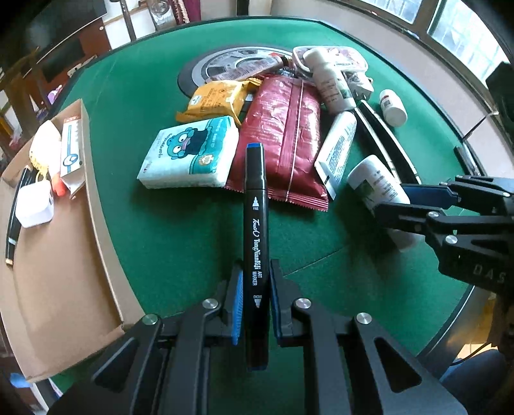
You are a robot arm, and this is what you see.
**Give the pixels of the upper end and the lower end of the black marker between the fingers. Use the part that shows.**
(255,143) and (257,370)

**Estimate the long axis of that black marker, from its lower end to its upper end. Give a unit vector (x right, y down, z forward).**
x=-0.01, y=-0.94, z=0.33

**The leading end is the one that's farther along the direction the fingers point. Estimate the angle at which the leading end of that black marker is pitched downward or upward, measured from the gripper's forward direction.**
57 degrees upward.

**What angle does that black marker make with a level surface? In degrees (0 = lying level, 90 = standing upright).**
4 degrees.

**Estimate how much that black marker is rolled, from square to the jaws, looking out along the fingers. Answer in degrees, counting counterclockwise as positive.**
1

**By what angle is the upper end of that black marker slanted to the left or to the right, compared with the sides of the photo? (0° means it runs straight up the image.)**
0 degrees.

